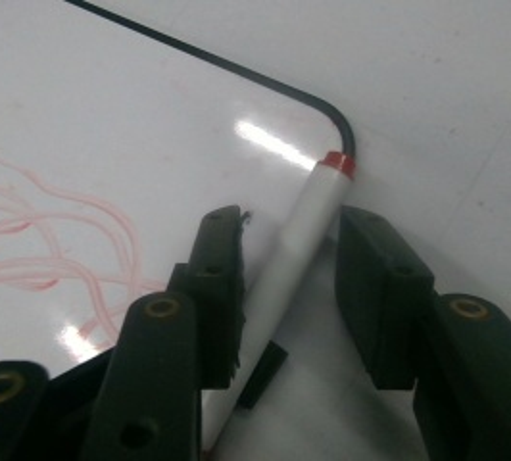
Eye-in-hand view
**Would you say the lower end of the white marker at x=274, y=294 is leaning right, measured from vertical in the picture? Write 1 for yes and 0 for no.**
0

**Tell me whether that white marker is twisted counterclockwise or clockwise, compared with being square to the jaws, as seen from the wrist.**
Clockwise.

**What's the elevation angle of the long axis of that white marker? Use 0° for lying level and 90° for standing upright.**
1 degree.

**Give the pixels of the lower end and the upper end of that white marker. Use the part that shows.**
x=201, y=448 and x=341, y=152

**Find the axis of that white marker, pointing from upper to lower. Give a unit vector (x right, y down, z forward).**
(-0.44, 0.88, -0.21)

